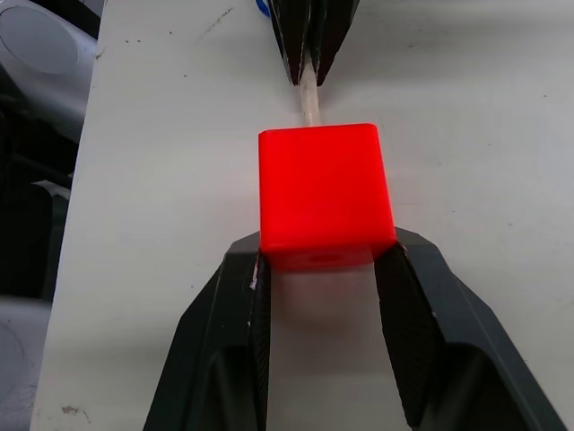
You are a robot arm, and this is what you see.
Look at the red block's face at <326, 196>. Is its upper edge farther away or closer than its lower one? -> farther away
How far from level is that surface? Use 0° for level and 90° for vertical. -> 4°
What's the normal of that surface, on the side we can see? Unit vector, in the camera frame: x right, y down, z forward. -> [-0.07, -0.29, -0.95]
